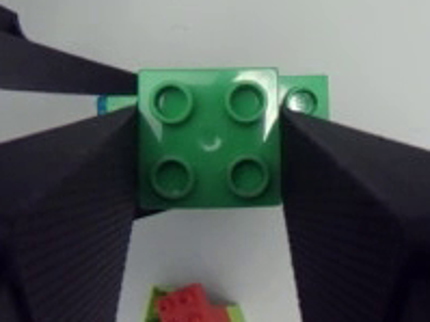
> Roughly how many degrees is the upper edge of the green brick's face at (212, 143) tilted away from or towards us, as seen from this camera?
8° towards
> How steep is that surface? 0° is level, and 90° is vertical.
40°
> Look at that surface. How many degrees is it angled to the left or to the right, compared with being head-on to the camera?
0°
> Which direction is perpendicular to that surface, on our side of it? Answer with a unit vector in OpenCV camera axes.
[0.01, 0.17, -0.98]
